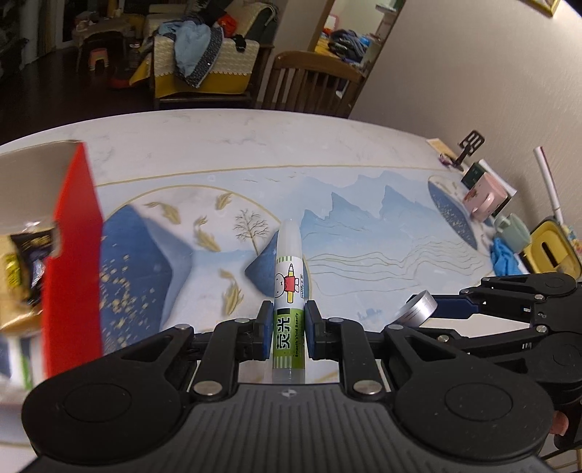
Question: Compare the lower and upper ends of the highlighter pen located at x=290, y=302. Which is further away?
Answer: The upper end

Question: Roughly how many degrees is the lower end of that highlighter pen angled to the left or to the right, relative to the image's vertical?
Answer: 0°

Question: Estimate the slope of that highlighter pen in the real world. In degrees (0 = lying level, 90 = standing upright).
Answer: 0°

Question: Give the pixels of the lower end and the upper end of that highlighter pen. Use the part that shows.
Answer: x=290, y=384 and x=289, y=220

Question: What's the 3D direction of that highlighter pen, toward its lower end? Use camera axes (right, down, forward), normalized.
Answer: x=0.01, y=0.78, z=-0.63

